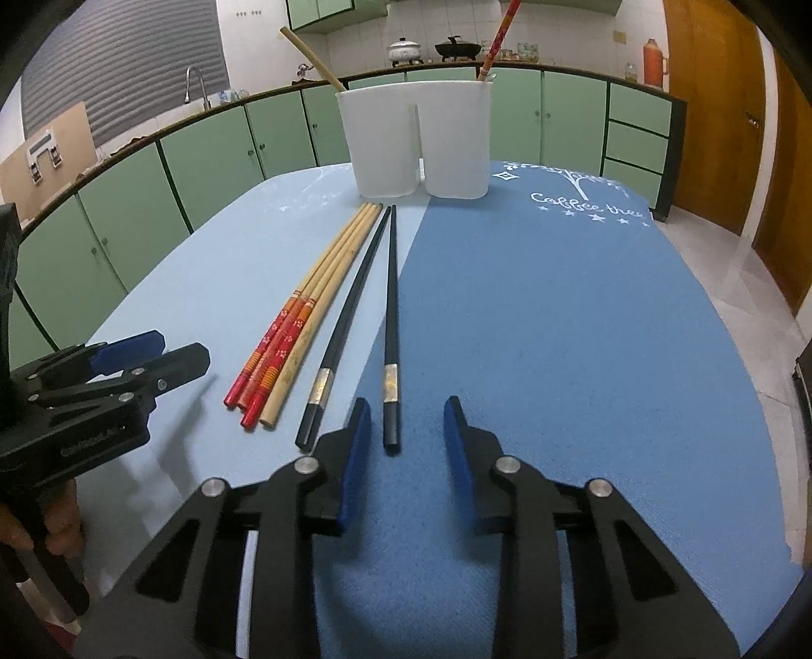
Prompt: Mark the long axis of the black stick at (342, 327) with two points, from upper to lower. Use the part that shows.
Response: (389, 206) and (302, 451)

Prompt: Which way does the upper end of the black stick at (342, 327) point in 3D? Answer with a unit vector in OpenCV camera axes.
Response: x=0.11, y=-0.69, z=0.71

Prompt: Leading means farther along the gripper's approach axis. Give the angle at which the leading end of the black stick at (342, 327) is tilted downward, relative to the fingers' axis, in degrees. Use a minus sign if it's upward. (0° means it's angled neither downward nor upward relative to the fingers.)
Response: -30

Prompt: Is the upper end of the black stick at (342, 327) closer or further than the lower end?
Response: further

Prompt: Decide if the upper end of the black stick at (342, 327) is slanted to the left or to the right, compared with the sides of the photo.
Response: right

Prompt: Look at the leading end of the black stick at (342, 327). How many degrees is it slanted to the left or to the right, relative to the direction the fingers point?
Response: right by 7 deg

